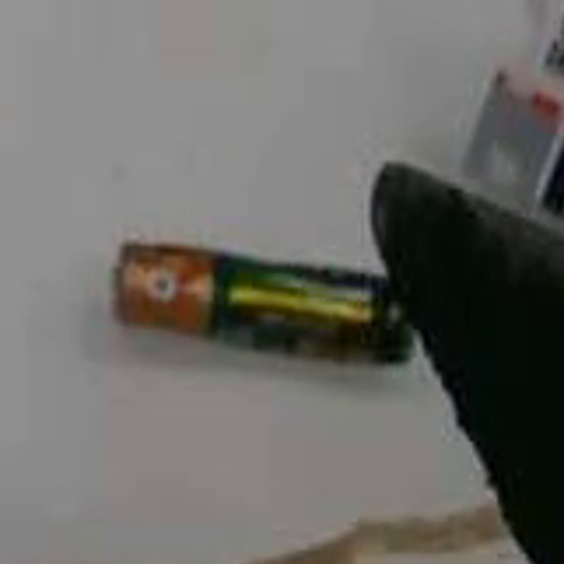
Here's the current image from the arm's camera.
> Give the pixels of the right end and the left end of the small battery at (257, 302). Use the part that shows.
(413, 328) and (115, 279)
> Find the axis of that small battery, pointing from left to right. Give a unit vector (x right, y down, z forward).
x=0.98, y=0.11, z=0.16
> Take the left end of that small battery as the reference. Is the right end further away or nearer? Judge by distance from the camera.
further away
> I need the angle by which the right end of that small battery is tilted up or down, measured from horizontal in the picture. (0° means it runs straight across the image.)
9° down
